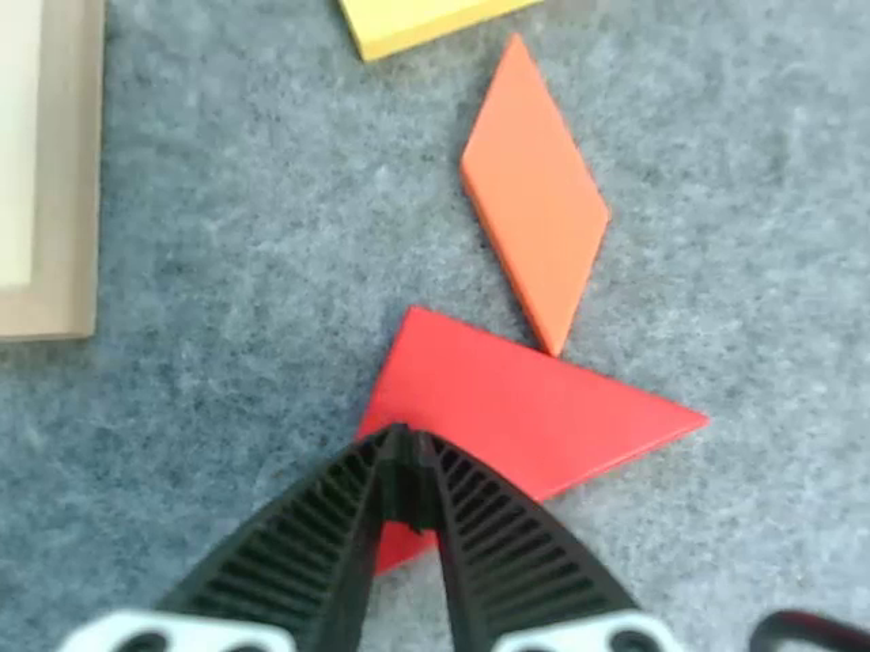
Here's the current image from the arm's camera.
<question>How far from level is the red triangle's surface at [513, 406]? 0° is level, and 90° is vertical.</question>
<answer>5 deg</answer>
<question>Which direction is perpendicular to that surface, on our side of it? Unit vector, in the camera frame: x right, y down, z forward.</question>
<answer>(-0.08, -0.15, -0.99)</answer>
